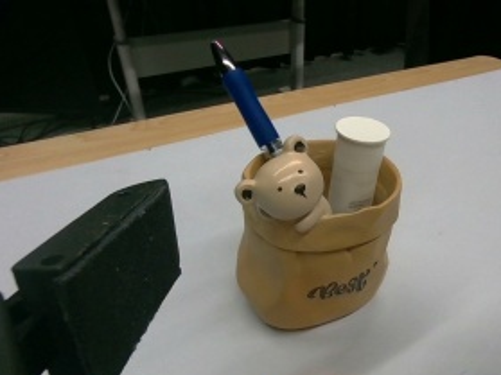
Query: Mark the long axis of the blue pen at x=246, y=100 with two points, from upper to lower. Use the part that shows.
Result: x=213, y=40 and x=276, y=154
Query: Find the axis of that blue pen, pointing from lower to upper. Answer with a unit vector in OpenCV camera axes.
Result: [-0.49, -0.87, -0.06]
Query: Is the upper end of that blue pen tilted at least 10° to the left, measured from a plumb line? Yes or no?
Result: yes
